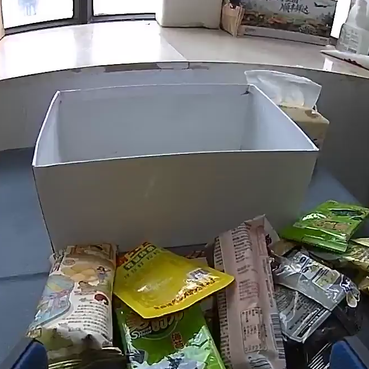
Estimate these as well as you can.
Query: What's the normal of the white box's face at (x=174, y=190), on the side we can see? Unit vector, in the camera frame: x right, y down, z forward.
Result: x=0.20, y=0.57, z=-0.80
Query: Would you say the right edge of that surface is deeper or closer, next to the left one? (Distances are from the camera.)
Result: deeper
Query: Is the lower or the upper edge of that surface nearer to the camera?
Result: the upper edge
